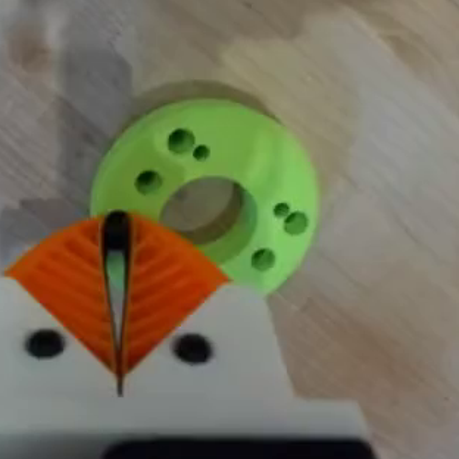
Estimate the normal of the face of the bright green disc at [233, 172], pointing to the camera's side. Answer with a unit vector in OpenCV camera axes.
(0.30, 0.39, -0.87)
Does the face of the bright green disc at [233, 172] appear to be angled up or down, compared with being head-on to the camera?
Down
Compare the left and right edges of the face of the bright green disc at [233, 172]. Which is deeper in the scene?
Right
